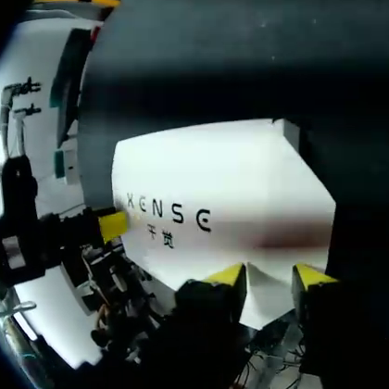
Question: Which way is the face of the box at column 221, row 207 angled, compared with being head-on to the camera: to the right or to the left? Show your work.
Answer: Normal (right, down, forward): x=-0.67, y=0.18, z=-0.72
Result: to the left

